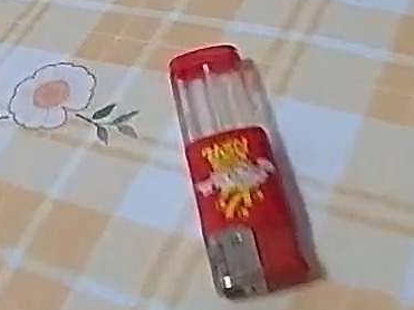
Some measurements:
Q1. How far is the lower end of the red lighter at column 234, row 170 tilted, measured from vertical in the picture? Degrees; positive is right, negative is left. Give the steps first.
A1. Ends: lower column 264, row 293; upper column 205, row 47
Result: 14

